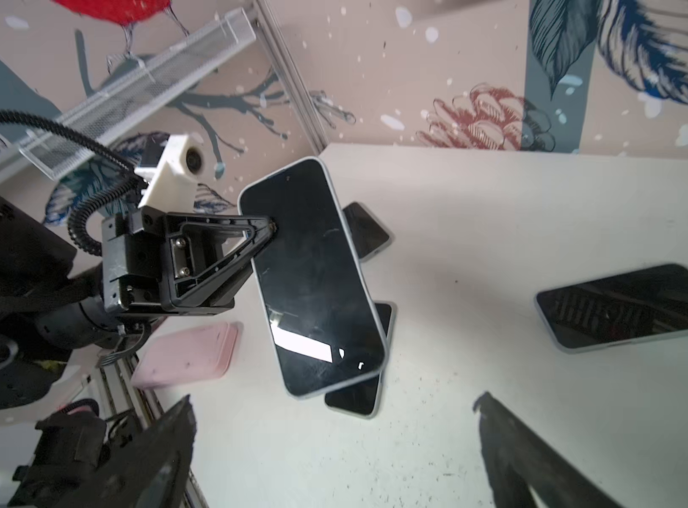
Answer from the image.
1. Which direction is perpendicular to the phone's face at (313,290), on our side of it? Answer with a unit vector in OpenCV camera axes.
[-0.23, -0.15, -0.96]
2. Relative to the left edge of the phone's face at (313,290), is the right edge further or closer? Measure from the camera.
Closer.
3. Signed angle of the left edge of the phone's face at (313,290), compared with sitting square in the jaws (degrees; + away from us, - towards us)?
15
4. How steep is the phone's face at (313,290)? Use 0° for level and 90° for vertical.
33°.
